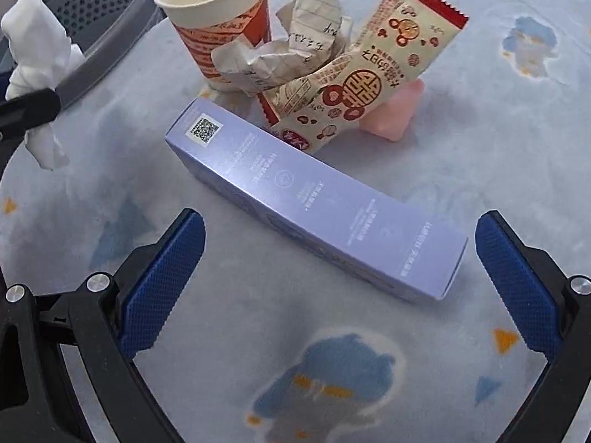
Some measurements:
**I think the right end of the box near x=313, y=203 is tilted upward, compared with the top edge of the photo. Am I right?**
No.

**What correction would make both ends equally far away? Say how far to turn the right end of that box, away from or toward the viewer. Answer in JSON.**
{"turn": "away", "degrees": 17}

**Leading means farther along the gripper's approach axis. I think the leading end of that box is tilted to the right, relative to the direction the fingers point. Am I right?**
No.

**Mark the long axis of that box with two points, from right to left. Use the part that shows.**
x=456, y=276 and x=177, y=117

